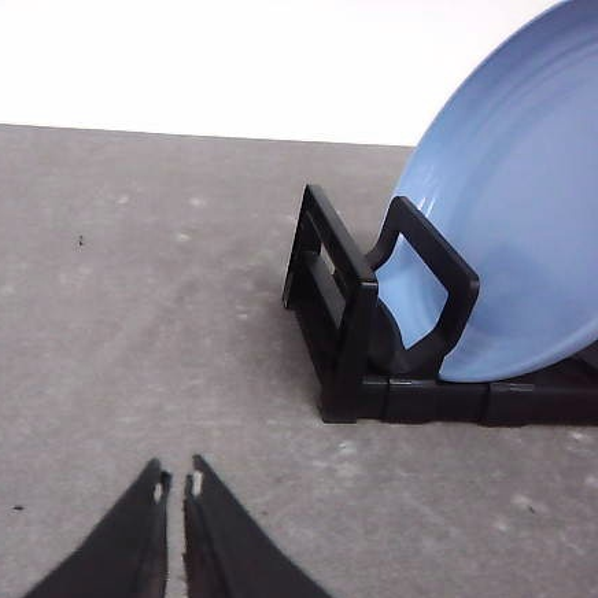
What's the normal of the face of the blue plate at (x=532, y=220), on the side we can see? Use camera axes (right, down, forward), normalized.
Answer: (-0.85, -0.33, -0.42)
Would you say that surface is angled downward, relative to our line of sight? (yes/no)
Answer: no
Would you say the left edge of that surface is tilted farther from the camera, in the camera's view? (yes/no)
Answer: yes
